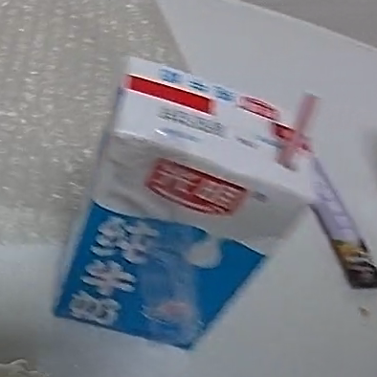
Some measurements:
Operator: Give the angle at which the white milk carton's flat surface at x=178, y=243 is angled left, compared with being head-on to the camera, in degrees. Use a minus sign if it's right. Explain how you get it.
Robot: Normal (right, down, forward): (-0.04, 0.71, -0.70)
Result: 5
